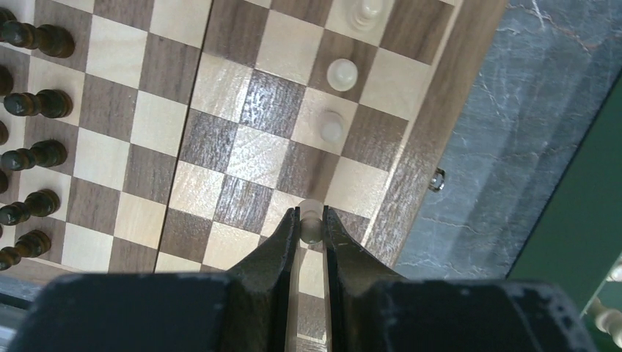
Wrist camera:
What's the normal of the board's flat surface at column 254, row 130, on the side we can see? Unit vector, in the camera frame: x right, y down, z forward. (-0.02, 0.25, -0.97)
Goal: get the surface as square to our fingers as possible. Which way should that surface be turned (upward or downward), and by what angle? turn it 36° down
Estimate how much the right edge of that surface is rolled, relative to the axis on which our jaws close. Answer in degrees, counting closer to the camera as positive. 1
